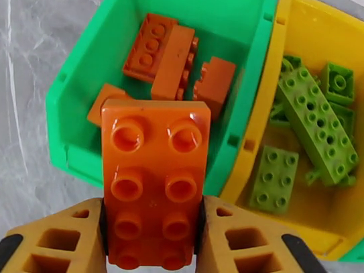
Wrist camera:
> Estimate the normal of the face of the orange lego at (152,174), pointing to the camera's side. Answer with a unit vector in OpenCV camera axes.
[0.12, 0.25, -0.96]
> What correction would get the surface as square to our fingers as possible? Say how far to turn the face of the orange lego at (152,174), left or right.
0°
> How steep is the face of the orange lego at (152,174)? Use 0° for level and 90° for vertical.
27°
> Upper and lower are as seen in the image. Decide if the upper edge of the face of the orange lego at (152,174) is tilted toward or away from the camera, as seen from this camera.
Toward
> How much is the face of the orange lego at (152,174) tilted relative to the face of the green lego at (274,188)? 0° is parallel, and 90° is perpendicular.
26°
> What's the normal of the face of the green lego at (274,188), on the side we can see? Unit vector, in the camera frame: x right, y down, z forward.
[0.03, -0.20, -0.98]
